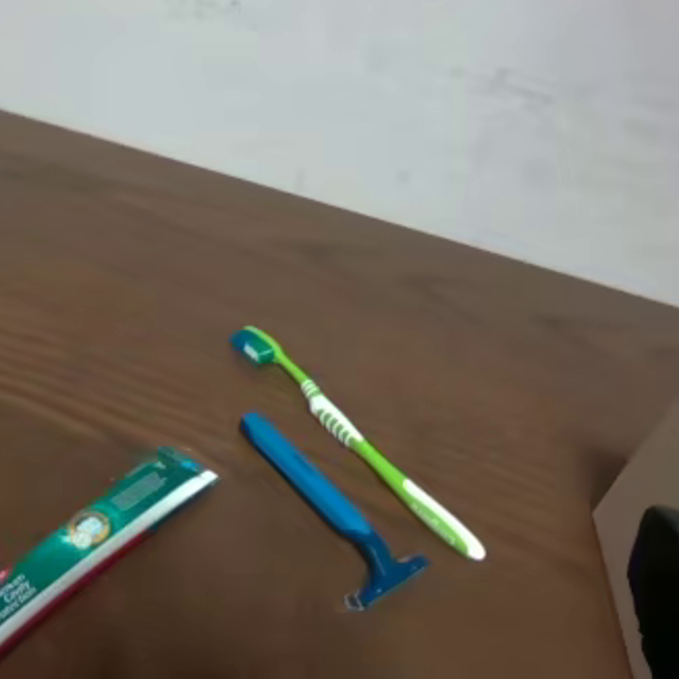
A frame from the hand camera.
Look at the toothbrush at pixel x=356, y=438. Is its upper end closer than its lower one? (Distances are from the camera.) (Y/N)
N
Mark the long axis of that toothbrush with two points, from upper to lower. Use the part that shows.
x=243, y=324 and x=478, y=562
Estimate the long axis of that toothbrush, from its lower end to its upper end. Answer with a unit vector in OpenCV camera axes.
(-0.63, -0.57, 0.52)
